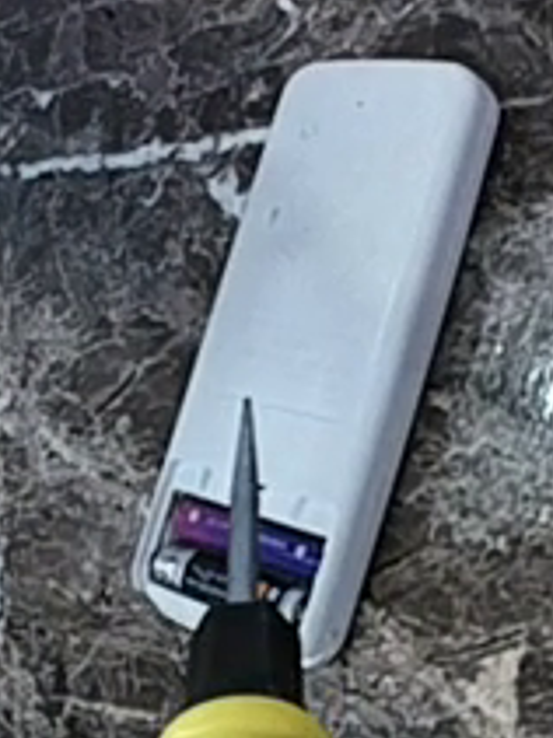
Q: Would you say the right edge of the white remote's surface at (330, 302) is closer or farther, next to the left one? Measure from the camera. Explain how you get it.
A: Normal (right, down, forward): x=-0.60, y=-0.26, z=-0.76
Result: closer
